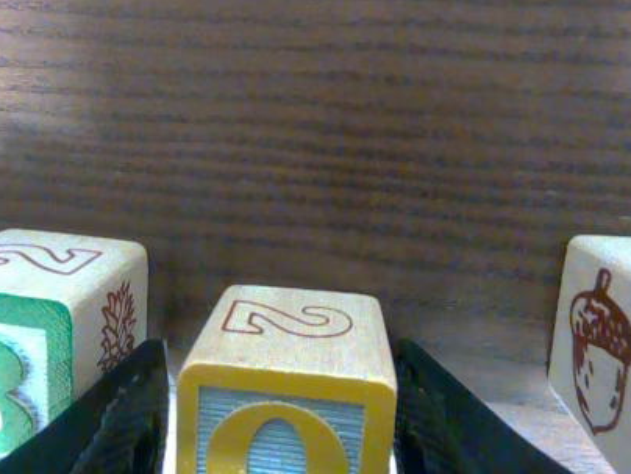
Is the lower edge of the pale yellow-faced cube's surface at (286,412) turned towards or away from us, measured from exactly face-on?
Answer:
Away
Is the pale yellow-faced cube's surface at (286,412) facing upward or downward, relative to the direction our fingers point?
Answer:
Up
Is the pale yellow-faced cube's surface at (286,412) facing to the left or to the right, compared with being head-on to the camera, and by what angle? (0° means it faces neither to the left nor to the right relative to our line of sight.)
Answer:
4 degrees left
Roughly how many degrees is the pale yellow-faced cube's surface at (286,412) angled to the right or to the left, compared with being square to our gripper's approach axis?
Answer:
5 degrees left
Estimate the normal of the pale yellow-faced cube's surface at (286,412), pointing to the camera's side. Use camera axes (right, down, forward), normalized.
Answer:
[-0.01, 0.24, -0.97]
